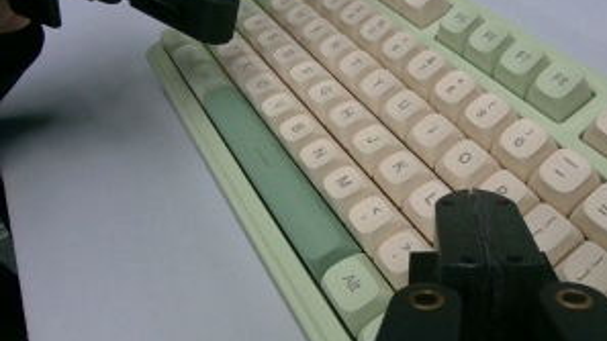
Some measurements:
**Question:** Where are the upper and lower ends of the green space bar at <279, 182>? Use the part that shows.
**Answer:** <214, 89> and <338, 266>

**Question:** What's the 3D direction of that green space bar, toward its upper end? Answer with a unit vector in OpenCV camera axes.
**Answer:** x=-0.42, y=-0.57, z=0.70

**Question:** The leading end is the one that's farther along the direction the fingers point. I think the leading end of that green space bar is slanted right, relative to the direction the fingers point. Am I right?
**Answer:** no

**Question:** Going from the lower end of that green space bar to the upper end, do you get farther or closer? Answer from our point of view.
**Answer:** farther

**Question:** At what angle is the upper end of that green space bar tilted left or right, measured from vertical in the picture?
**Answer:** left by 35°

